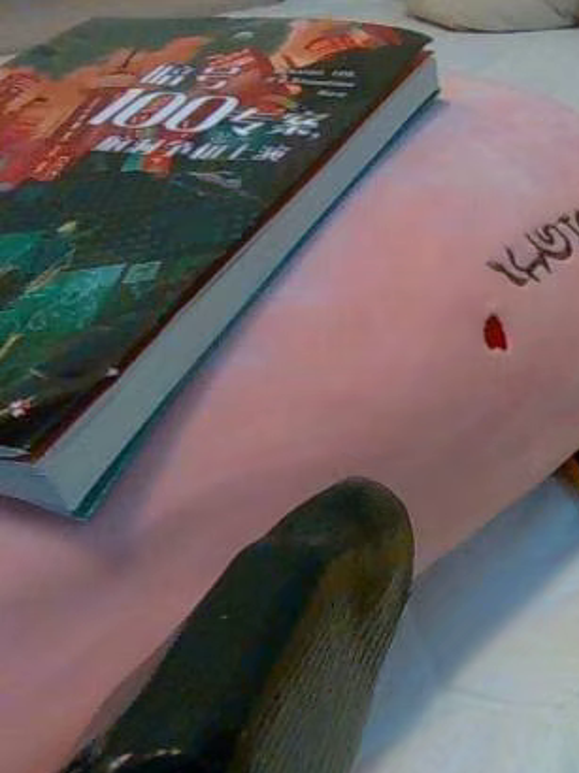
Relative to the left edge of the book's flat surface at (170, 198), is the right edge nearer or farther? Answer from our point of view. Nearer
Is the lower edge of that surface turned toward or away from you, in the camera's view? Toward
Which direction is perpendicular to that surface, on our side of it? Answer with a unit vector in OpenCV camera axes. [-0.32, -0.71, -0.63]
